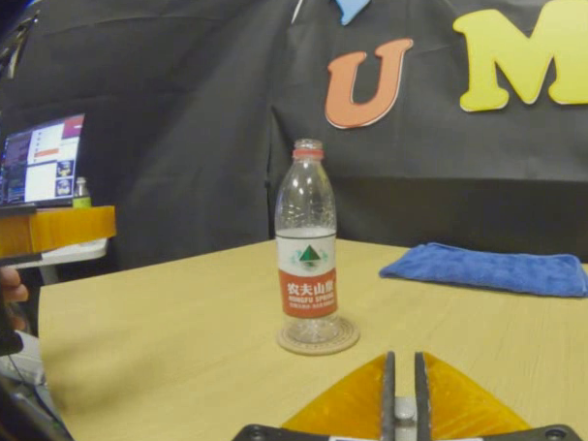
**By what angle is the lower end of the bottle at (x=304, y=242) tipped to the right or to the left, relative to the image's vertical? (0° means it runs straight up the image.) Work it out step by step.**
Ends: lower (x=311, y=344); upper (x=307, y=139)
Result: Right by 1°

